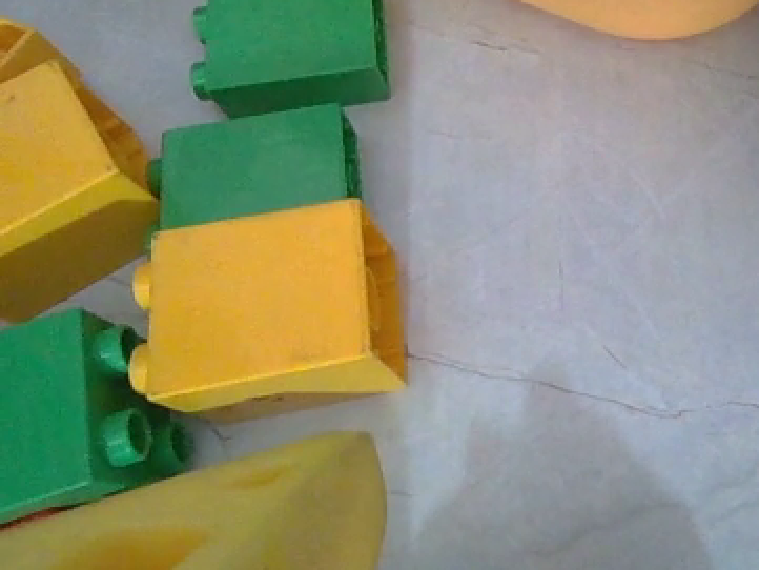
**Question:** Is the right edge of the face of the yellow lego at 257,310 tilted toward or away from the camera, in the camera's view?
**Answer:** Toward

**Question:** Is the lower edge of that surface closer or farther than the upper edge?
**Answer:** Closer

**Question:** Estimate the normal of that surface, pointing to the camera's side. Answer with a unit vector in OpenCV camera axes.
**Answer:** x=-0.23, y=-0.30, z=-0.92

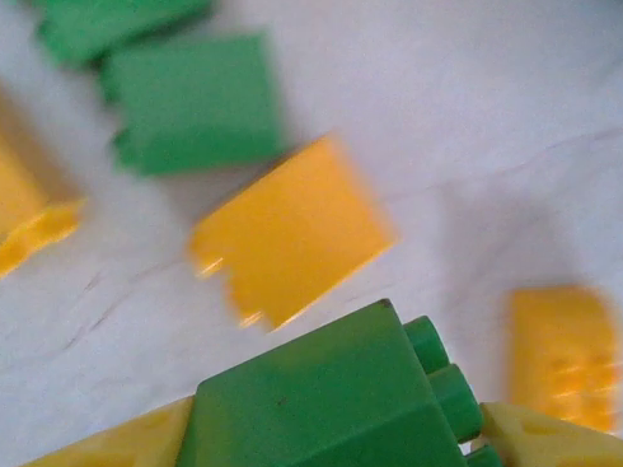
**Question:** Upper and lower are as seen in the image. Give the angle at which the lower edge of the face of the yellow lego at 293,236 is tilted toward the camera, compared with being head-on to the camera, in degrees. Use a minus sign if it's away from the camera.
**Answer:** -6

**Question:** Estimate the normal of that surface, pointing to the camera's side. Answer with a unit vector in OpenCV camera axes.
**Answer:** x=0.17, y=0.11, z=-0.98

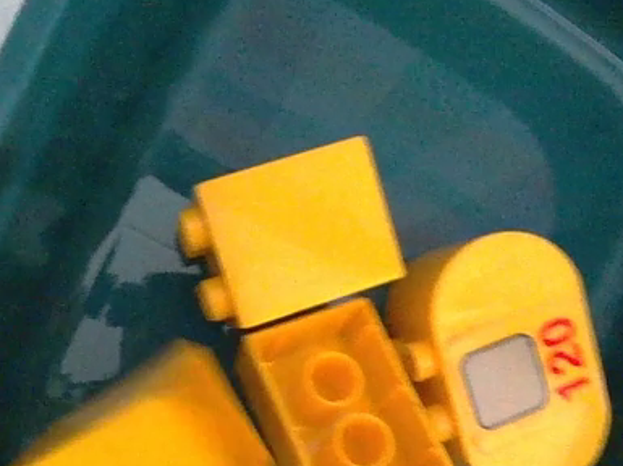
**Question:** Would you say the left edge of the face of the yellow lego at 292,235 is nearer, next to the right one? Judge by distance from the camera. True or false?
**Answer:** True

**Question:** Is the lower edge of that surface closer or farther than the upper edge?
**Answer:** Closer

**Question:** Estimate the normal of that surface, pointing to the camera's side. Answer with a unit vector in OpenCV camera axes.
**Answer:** x=0.20, y=-0.21, z=-0.96

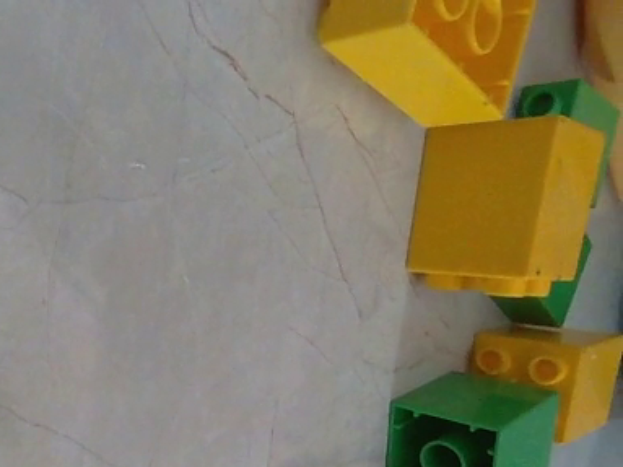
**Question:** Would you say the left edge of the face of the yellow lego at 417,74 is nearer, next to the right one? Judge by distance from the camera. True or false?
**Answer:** False

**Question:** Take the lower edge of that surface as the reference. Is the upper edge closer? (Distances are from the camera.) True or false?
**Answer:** True

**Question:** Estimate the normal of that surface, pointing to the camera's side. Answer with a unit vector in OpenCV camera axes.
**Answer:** x=-0.18, y=0.96, z=-0.22

